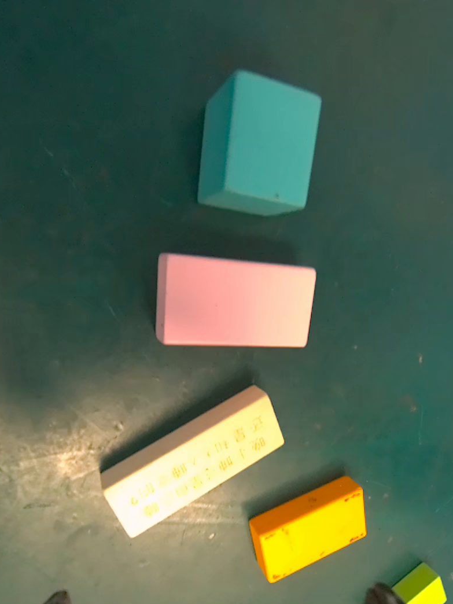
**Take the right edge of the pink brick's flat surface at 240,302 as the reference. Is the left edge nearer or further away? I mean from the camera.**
nearer

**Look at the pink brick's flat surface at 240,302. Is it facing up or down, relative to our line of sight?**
down

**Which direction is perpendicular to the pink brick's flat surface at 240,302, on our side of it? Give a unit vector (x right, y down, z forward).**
[0.36, 0.13, -0.92]

